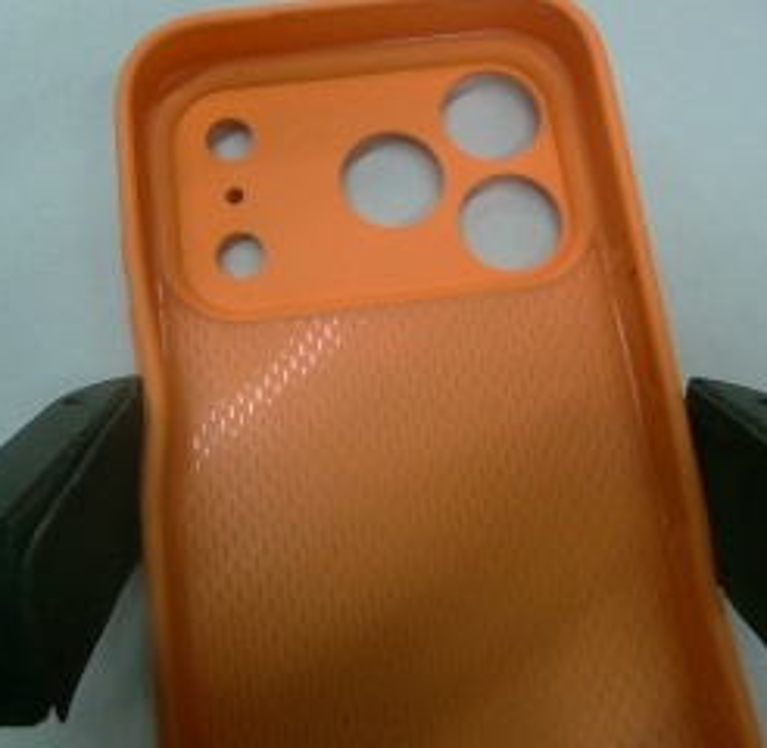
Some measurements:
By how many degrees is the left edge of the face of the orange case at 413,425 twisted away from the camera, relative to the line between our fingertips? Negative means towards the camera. 2
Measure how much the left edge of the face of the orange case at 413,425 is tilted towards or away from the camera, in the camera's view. 4 deg towards
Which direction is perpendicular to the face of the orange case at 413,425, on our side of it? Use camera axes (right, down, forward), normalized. x=0.02, y=-0.21, z=-0.98
